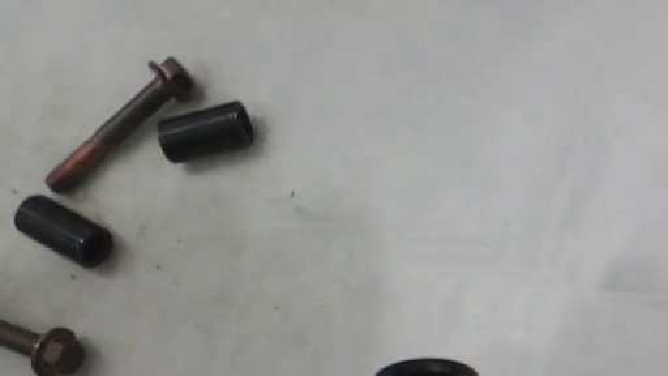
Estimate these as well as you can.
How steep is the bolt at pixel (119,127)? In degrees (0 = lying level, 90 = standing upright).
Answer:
2 degrees
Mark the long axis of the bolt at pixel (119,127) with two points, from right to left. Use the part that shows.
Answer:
(184,68) and (52,188)
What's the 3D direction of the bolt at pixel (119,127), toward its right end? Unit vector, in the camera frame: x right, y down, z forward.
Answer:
(0.74, -0.68, 0.01)
